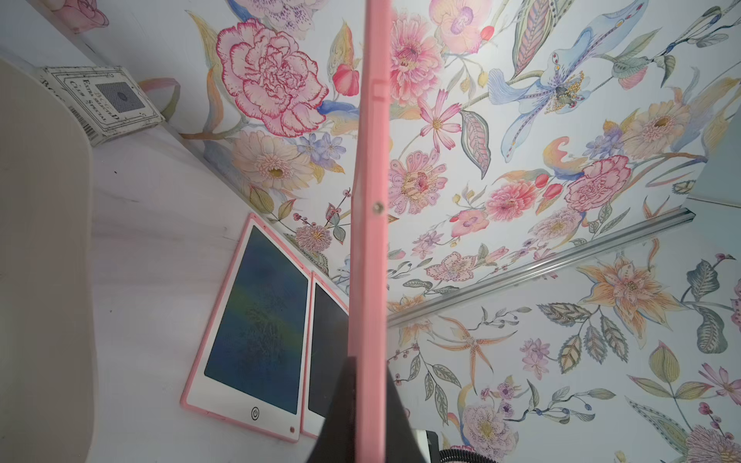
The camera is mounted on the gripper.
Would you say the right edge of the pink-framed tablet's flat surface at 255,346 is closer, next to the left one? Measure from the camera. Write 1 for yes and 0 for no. 0
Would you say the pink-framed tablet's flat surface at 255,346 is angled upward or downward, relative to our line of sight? upward
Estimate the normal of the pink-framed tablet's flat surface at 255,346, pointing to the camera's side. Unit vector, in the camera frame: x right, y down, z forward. (0.90, -0.38, -0.21)
